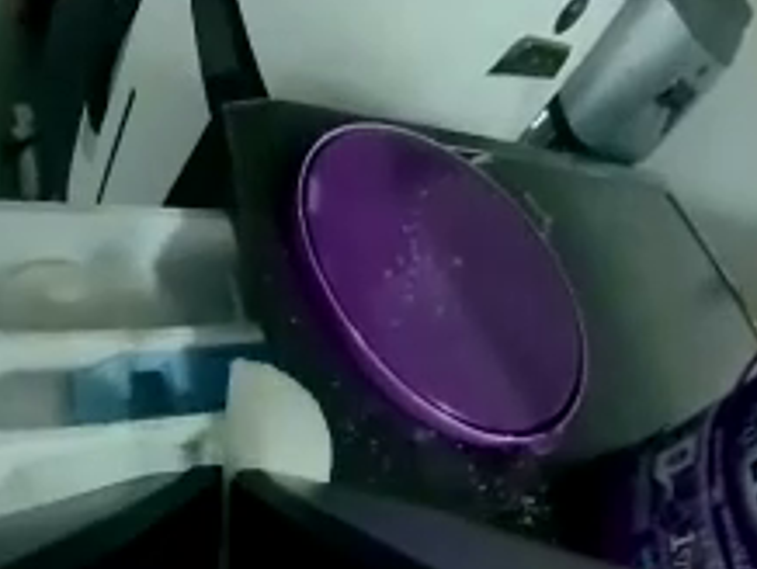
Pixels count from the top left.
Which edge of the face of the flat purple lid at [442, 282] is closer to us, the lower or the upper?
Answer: lower
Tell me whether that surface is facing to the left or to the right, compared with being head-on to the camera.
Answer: right
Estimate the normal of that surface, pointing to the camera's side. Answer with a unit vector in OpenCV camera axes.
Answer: [0.56, -0.50, -0.66]
